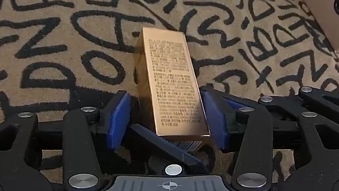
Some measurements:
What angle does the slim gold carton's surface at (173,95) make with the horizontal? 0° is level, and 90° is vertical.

0 degrees

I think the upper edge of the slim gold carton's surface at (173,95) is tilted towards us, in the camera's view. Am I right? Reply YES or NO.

NO

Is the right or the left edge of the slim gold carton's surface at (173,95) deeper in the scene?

The right edge

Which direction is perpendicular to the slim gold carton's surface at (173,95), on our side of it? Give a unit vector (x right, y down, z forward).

(0.30, -0.55, -0.78)

